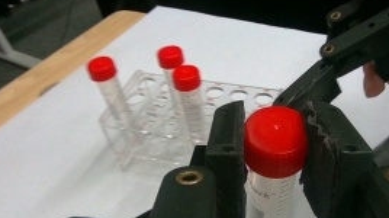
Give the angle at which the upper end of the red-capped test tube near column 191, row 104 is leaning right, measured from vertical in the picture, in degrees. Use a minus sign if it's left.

-12

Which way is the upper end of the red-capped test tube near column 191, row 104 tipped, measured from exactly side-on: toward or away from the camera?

toward

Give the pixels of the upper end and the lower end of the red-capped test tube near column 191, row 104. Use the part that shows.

column 183, row 64 and column 199, row 143

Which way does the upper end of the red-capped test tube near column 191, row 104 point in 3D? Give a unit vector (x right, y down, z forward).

x=-0.14, y=-0.71, z=-0.69

